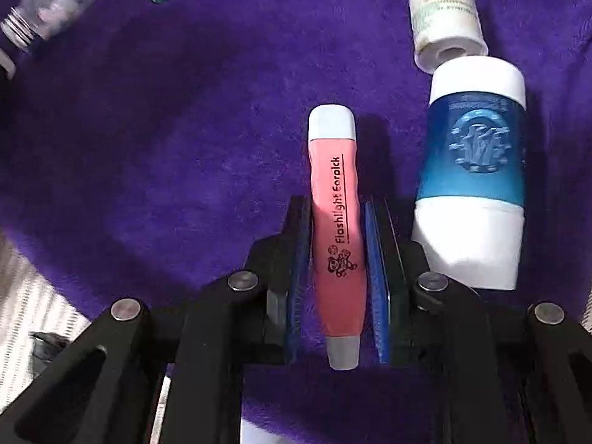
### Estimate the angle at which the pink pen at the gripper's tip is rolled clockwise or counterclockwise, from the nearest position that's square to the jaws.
5° counterclockwise

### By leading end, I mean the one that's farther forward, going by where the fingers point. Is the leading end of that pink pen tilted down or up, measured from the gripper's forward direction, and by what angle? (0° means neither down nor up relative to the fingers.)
53° up

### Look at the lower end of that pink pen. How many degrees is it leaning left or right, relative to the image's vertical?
4° right

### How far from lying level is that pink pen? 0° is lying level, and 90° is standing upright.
1°

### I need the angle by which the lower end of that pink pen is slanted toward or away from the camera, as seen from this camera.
3° toward the camera

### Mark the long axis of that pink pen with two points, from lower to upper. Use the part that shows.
(347, 369) and (329, 104)

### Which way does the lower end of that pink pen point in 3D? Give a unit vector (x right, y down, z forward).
(0.04, 0.99, -0.09)

